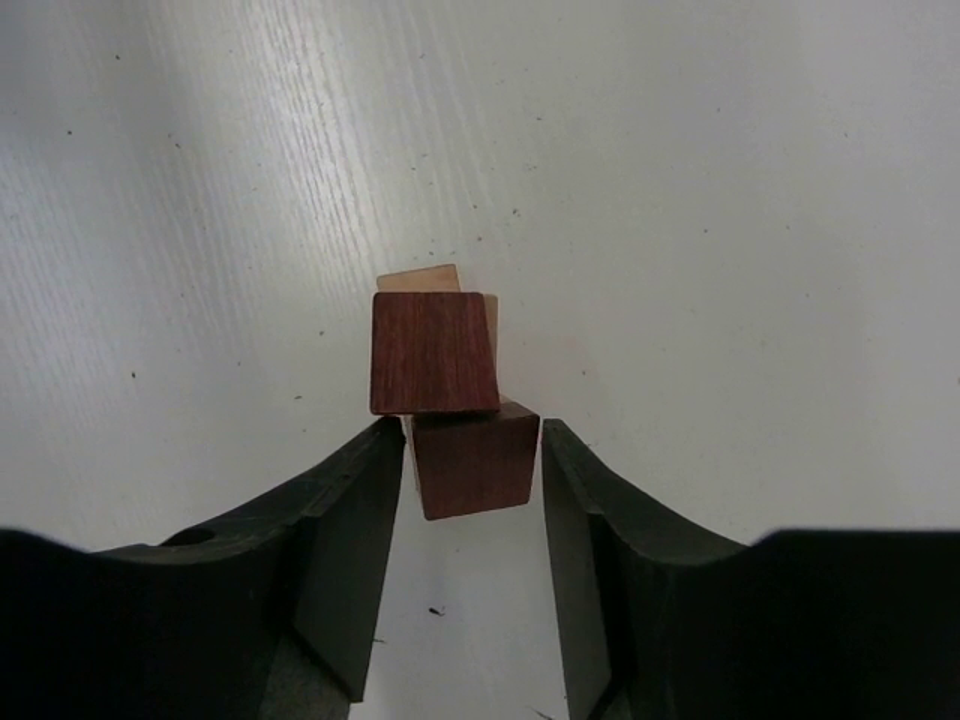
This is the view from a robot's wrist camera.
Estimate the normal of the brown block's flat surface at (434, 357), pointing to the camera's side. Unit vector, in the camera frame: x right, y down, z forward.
(0.17, -0.38, -0.91)
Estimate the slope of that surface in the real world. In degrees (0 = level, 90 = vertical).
25°.
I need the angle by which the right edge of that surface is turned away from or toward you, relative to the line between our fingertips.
Away by 12°.
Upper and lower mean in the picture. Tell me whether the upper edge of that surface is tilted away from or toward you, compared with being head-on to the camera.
Away.
